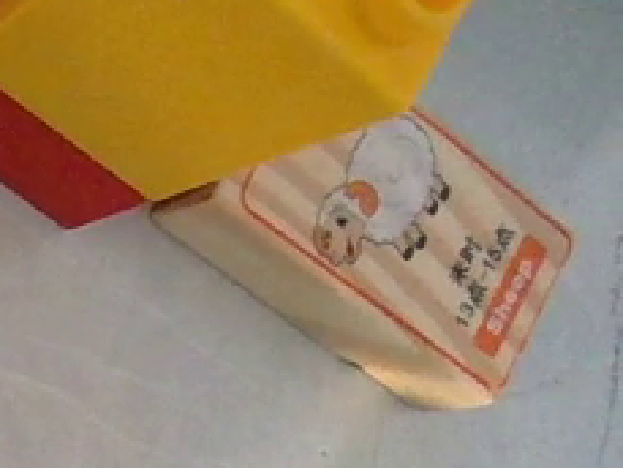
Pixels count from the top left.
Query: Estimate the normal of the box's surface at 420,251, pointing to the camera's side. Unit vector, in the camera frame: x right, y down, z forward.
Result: (0.67, -0.11, -0.73)
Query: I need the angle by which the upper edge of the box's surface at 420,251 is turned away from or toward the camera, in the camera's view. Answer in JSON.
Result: {"direction": "away", "degrees": 7}
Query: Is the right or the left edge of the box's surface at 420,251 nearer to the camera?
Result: Left
